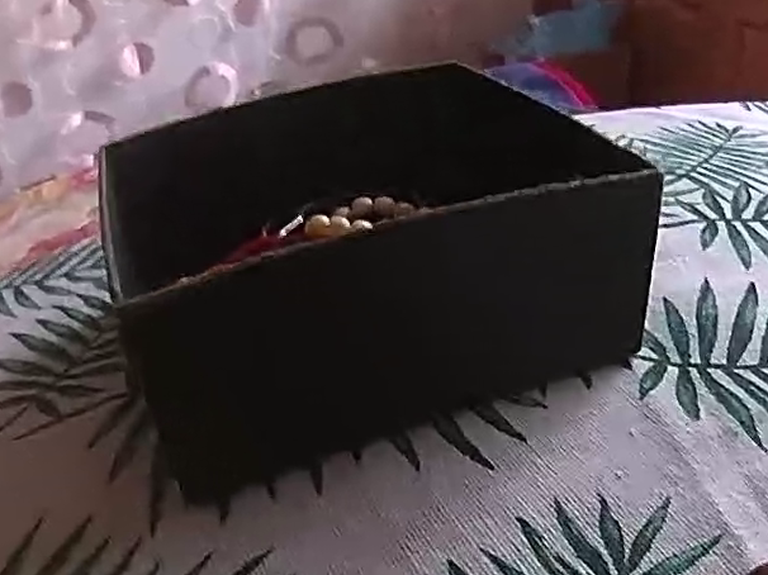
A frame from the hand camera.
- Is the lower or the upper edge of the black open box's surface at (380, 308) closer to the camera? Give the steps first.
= Normal (right, down, forward): [0.34, 0.45, -0.82]
Result: upper
